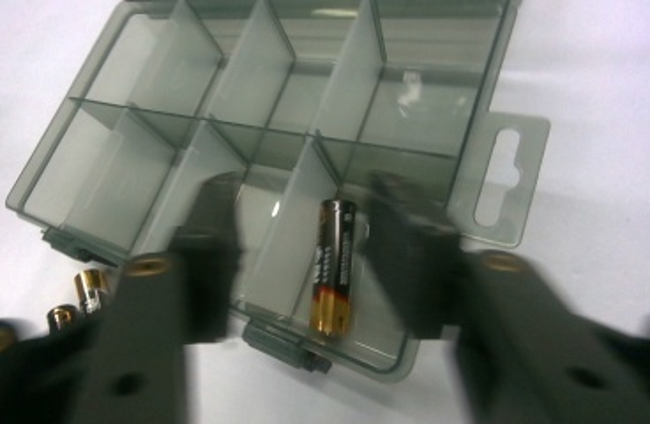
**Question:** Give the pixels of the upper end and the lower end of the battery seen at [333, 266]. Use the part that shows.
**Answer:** [337, 199] and [328, 335]

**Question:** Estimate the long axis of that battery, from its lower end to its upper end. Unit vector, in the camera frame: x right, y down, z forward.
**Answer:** x=0.07, y=-0.97, z=0.22

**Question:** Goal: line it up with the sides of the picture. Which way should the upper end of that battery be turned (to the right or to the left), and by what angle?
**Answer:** turn it 4° left

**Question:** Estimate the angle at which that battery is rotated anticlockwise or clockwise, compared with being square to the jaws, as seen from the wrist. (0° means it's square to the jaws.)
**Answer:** 6° clockwise

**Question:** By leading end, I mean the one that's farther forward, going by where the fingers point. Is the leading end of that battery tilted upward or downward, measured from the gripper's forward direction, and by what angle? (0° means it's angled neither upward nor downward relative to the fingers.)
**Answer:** 60° up

